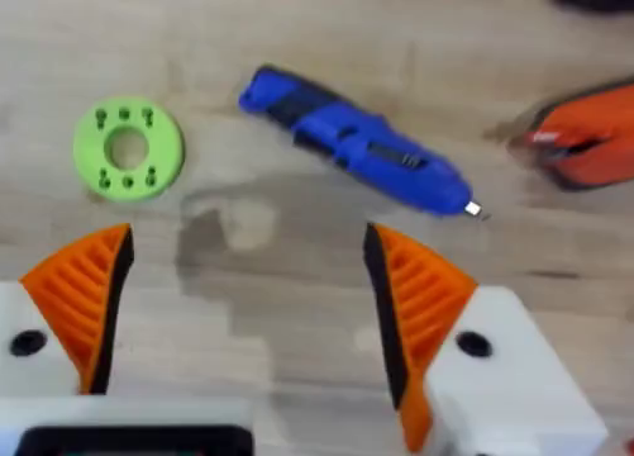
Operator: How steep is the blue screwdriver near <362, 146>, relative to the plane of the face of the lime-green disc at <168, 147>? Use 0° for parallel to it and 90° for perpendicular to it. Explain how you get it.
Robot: Ends: right <484, 218>; left <249, 79>
Axis, left to right (right, down, forward): (0.85, 0.51, 0.12)
Other normal: (0.16, -0.01, -0.99)
Result: 1 degree
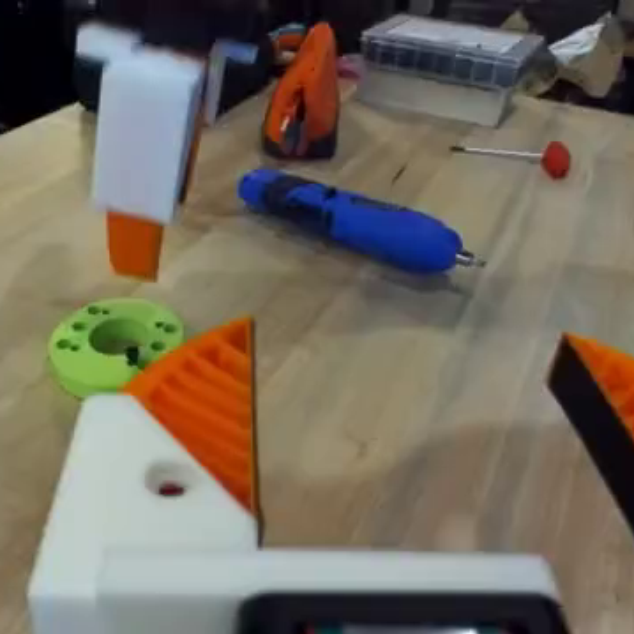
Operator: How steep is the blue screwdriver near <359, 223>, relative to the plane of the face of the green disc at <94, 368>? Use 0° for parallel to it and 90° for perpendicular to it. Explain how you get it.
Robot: Ends: right <483, 266>; left <240, 181>
Axis, left to right (right, down, forward): (0.84, 0.37, -0.40)
Other normal: (0.07, -0.79, -0.61)
Result: 1 degree
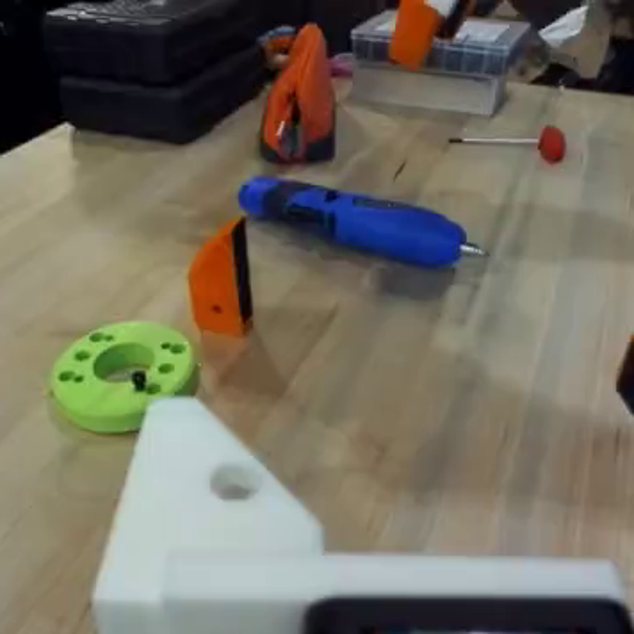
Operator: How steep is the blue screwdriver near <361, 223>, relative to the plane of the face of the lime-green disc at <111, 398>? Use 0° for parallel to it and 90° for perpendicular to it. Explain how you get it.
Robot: Ends: right <484, 256>; left <239, 190>
Axis, left to right (right, down, forward): (0.85, 0.30, -0.43)
Other normal: (-0.02, -0.78, -0.62)
Result: 1 degree
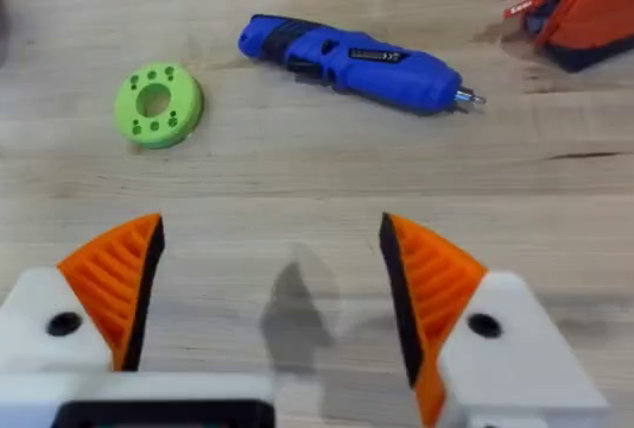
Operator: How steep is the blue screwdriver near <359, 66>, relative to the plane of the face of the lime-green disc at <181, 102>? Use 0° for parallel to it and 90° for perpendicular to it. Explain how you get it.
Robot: Ends: left <242, 27>; right <482, 106>
Axis, right to left (right, down, forward): (-0.89, -0.40, 0.20)
Other normal: (-0.11, -0.23, -0.97)
Result: 0 degrees
